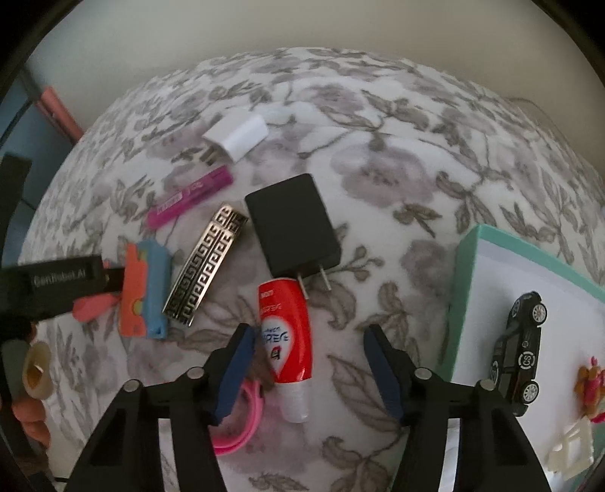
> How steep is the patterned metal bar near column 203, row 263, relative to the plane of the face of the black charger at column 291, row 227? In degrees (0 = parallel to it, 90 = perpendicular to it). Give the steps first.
Ends: upper column 235, row 208; lower column 175, row 321
Axis, lower to upper (right, down, forward): (0.42, -0.85, 0.32)
Other normal: (-0.06, -0.32, -0.95)
Result: 3°
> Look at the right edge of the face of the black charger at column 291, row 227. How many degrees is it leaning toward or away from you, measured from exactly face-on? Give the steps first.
Normal (right, down, forward): (-0.06, -0.32, -0.95)
Result: 6° toward me
